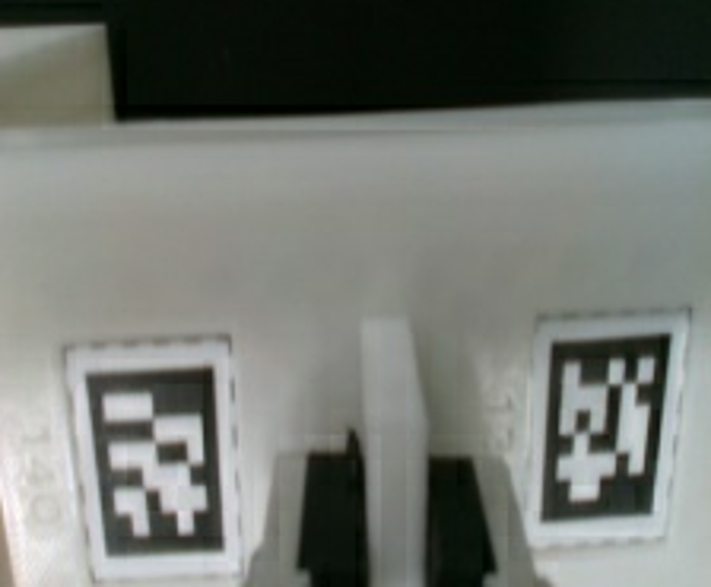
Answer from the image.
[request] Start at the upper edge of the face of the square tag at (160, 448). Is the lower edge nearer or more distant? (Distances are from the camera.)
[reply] More distant
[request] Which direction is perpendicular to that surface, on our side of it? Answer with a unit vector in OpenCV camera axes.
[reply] x=0.03, y=0.36, z=-0.93
